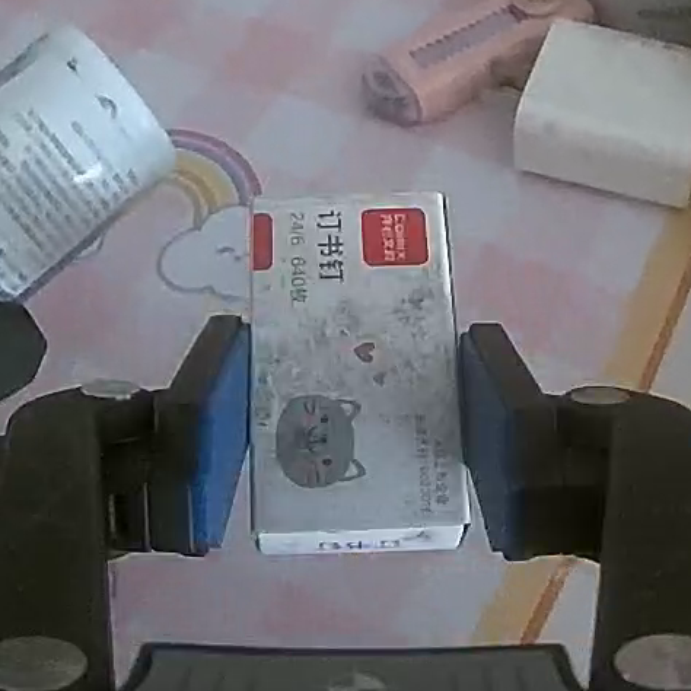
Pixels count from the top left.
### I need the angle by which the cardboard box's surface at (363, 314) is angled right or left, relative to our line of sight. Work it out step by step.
Normal (right, down, forward): (-0.02, -0.37, -0.93)
Result: 0°

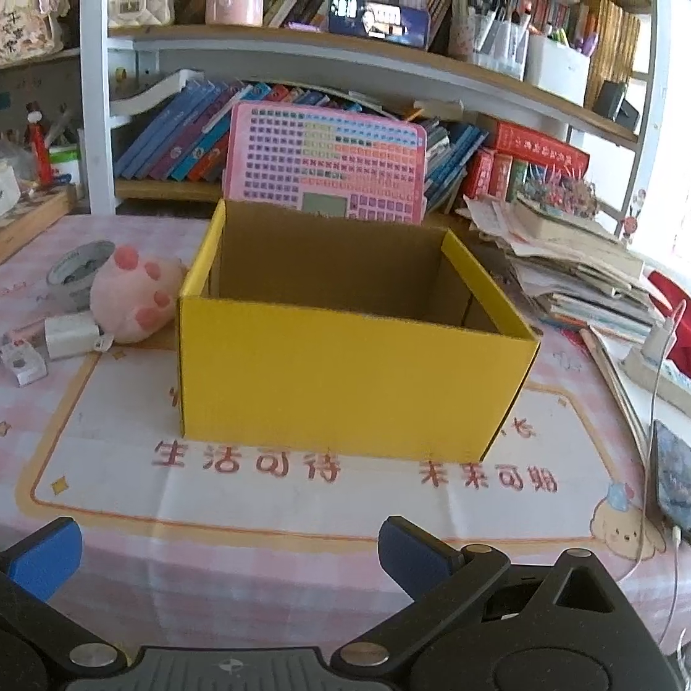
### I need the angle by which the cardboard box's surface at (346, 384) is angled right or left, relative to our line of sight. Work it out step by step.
Normal (right, down, forward): (0.12, 0.57, -0.81)
Result: right by 8°

